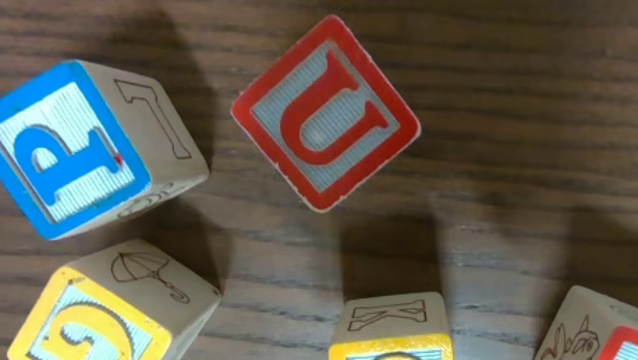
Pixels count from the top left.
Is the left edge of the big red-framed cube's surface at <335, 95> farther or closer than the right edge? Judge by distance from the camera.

Farther.

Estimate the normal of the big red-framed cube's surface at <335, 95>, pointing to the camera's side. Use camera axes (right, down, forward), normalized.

[-0.20, 0.08, -0.98]

